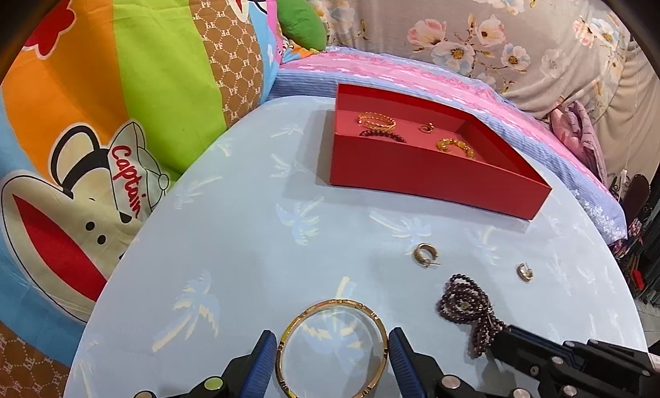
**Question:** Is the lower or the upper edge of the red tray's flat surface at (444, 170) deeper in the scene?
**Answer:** lower

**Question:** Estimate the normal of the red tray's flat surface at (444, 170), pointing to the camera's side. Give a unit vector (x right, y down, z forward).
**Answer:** [-0.03, 0.64, -0.77]

